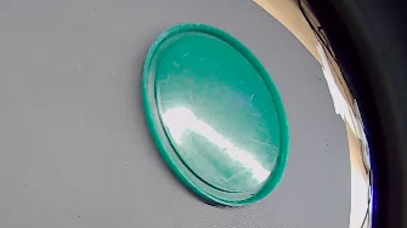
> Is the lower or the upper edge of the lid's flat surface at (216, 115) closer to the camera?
The lower edge
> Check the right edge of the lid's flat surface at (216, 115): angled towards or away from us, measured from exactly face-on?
Away from us
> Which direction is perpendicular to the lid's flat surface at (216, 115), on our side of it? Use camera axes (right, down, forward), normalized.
[0.43, -0.29, -0.85]
